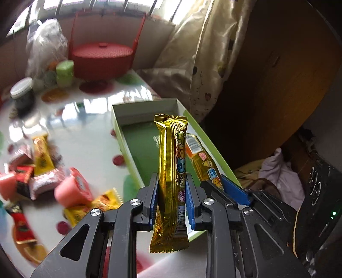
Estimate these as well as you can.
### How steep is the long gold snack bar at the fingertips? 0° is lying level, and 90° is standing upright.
17 degrees

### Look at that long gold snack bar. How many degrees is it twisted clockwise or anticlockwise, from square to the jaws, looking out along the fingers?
2 degrees clockwise

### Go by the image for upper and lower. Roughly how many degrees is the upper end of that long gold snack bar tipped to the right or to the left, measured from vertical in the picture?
1 degree to the right

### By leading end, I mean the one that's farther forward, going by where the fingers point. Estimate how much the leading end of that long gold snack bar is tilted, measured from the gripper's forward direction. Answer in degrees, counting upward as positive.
53

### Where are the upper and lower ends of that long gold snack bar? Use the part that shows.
x=173, y=114 and x=169, y=253

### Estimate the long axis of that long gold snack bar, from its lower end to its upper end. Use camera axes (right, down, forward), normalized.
(0.02, -0.92, 0.40)

